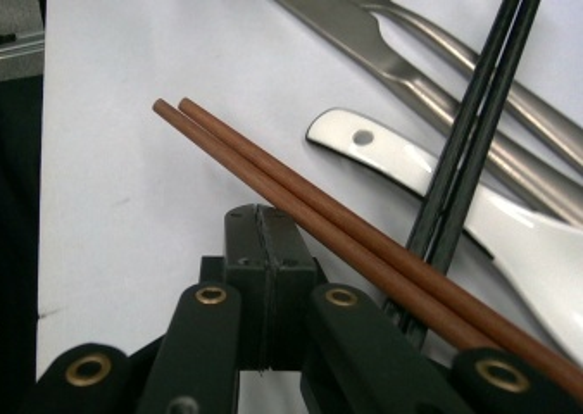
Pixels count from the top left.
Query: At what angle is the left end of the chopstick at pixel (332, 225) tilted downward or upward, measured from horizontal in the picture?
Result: 36 degrees up
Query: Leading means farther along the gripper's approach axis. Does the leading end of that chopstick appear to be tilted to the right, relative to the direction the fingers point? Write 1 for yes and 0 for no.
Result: 0
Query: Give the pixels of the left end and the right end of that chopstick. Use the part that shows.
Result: (158, 98) and (577, 404)
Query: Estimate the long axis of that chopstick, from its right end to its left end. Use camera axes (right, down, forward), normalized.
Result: (-0.78, -0.59, 0.18)
